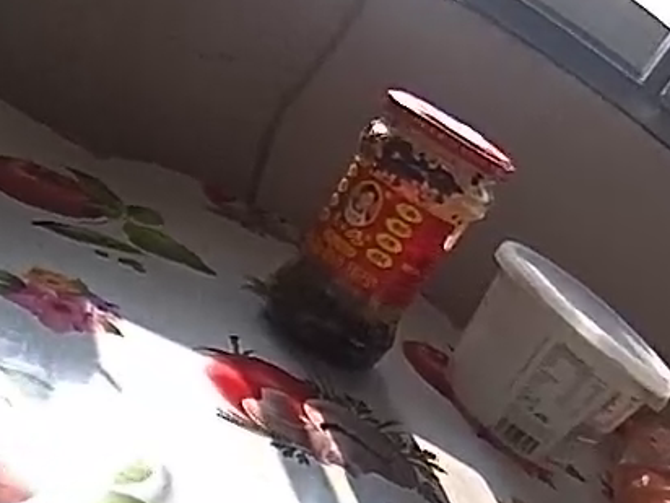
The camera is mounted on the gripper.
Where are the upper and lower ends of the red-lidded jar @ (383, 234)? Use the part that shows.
(459, 122) and (306, 350)

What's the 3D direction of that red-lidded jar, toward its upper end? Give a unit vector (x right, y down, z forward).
(0.52, -0.82, -0.25)

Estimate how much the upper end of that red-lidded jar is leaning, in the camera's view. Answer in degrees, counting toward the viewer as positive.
13

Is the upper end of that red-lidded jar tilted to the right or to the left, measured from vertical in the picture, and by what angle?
34 degrees right.

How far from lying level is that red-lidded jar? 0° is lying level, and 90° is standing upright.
89 degrees.

